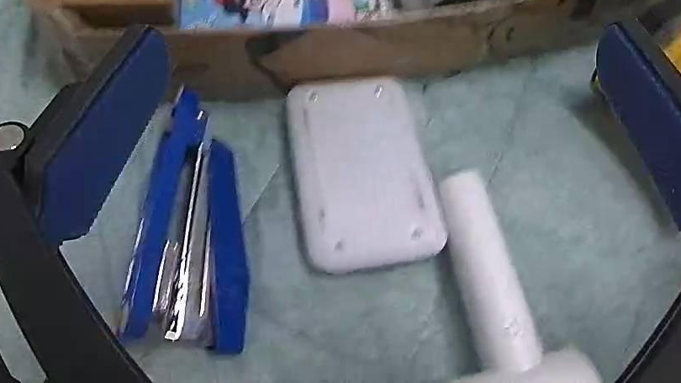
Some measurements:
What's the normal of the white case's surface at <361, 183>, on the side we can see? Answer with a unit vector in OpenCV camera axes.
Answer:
(0.05, -0.36, -0.93)
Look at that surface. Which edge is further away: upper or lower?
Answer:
The upper edge
